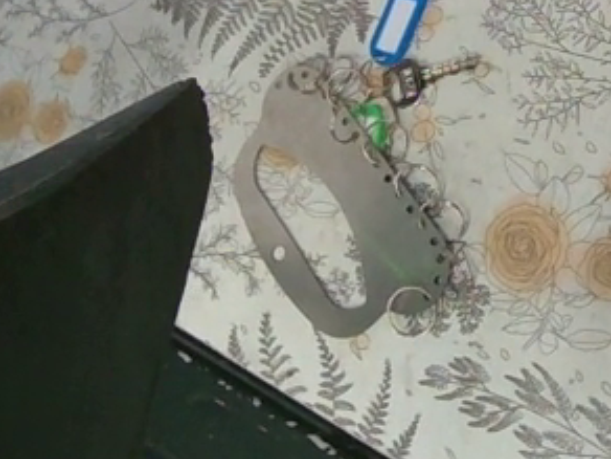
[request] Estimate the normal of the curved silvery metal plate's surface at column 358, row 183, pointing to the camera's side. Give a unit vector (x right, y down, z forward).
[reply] (-0.56, -0.10, -0.82)
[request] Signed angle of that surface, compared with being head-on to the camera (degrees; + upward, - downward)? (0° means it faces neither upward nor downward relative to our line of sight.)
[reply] 9
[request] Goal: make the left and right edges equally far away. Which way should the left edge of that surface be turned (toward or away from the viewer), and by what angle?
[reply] Turn it toward the viewer by 31°.
